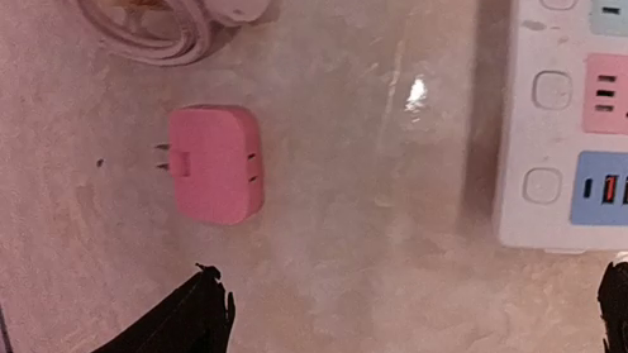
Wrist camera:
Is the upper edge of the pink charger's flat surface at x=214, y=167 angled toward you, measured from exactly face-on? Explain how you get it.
Normal (right, down, forward): (-0.22, 0.26, -0.94)
Result: Yes.
